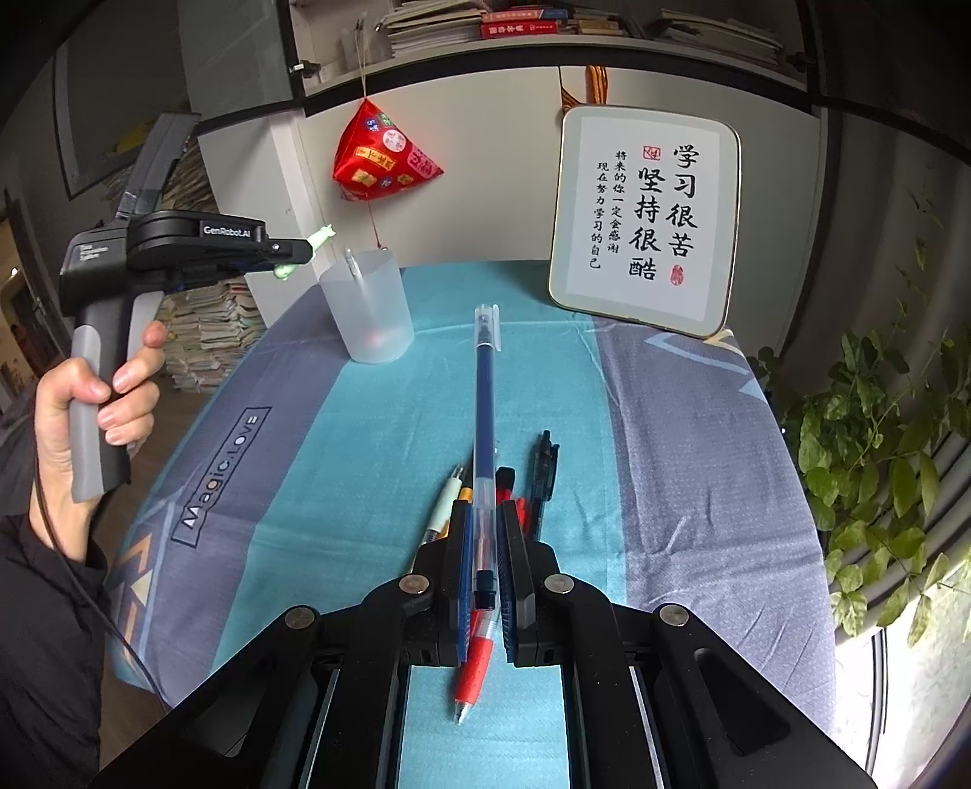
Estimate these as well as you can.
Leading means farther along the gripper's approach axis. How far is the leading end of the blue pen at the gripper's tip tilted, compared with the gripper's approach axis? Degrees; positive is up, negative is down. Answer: 35
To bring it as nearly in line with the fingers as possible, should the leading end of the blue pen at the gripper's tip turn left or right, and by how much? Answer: 0 degrees
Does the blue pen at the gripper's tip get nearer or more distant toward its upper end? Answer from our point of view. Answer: More distant
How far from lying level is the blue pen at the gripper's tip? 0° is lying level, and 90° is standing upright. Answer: 5 degrees
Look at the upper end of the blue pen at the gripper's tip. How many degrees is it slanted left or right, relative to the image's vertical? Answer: 0 degrees
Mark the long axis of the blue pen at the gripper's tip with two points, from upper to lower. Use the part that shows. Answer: (484,304) and (484,609)
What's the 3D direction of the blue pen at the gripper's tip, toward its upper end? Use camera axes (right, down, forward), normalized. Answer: [0.00, -0.73, 0.68]
